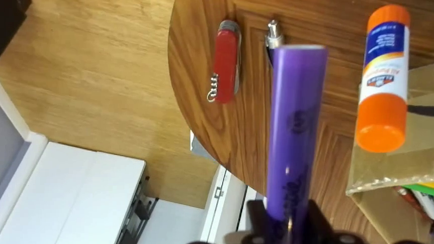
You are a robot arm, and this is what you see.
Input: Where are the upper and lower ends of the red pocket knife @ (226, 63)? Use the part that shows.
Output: (231, 20) and (221, 103)
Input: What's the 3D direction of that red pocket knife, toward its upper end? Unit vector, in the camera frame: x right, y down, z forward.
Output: [0.07, -0.59, -0.81]
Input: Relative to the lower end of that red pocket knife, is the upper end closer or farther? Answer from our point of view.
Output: Closer
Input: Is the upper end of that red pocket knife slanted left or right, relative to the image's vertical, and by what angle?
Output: Right by 7 deg
